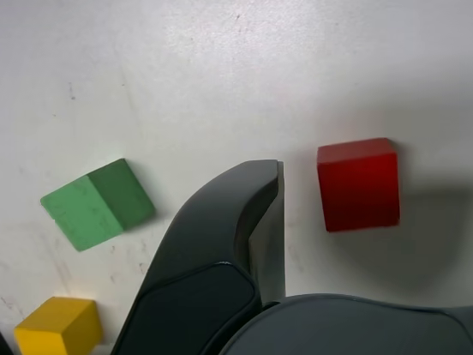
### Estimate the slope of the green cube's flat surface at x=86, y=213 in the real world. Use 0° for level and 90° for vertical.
2 deg

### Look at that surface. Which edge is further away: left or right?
Left

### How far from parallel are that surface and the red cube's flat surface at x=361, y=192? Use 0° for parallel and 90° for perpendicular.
3 deg

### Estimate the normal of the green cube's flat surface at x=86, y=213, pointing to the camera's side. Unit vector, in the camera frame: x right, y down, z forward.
(-0.20, 0.28, -0.94)

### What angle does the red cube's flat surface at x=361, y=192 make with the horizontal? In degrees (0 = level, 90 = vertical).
1 deg

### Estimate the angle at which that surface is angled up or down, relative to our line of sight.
Down by 22 deg

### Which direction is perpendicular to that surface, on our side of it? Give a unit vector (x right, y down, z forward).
(-0.20, 0.33, -0.92)

